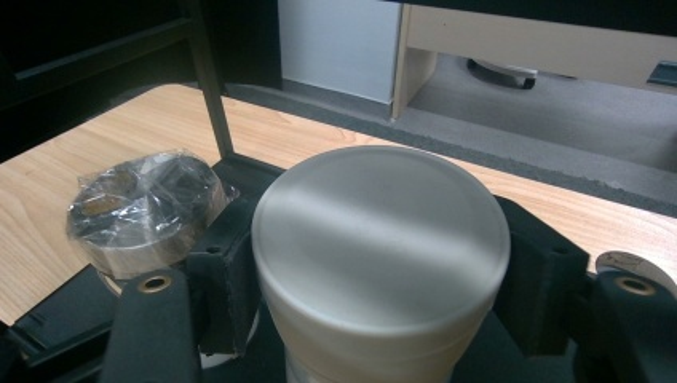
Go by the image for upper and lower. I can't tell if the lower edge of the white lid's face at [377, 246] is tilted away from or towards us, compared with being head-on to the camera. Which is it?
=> Towards us.
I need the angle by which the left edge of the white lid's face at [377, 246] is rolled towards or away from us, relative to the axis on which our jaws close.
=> 3 degrees away from us.
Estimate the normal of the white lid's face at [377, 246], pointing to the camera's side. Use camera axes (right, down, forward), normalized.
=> (-0.04, -0.71, -0.70)
